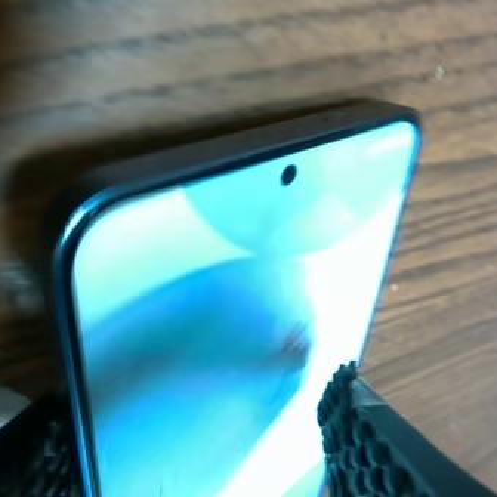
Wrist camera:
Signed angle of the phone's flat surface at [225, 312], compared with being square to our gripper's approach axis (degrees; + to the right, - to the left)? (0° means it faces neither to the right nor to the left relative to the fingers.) 29
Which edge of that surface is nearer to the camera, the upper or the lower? Upper
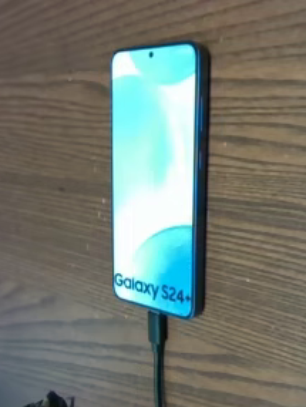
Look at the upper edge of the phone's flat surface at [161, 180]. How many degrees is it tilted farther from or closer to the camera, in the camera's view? 0°
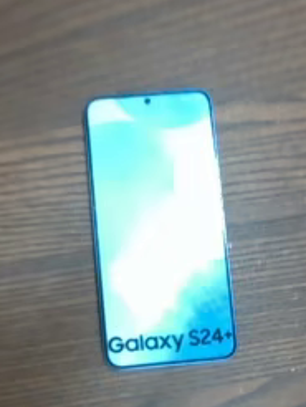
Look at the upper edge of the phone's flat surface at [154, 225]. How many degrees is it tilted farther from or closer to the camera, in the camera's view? 7° farther
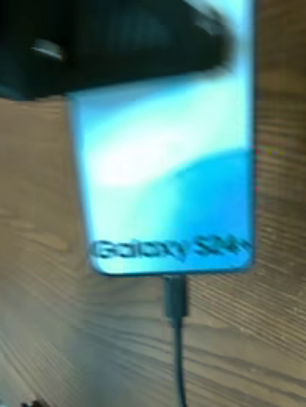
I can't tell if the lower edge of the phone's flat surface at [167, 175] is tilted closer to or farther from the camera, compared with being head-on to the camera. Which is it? Farther
